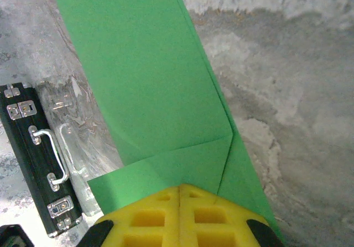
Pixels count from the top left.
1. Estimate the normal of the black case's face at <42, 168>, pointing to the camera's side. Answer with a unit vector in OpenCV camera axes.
(0.52, -0.06, -0.85)
